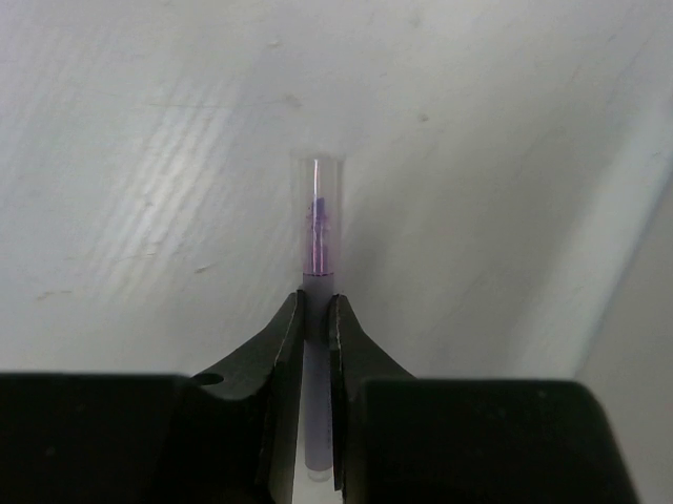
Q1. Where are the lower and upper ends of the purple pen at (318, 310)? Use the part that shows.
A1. (314, 480) and (321, 155)

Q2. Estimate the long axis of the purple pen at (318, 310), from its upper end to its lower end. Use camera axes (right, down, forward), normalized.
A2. (-0.03, 0.99, 0.15)

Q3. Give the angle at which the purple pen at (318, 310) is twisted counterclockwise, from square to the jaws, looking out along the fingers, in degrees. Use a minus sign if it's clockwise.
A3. -2

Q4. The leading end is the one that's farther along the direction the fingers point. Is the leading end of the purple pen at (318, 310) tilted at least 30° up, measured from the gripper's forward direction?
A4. yes

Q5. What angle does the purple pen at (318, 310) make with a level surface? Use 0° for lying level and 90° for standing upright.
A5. 2°

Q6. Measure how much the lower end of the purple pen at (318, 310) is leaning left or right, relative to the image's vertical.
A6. 1° left

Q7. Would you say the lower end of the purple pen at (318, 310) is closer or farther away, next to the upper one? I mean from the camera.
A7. farther away

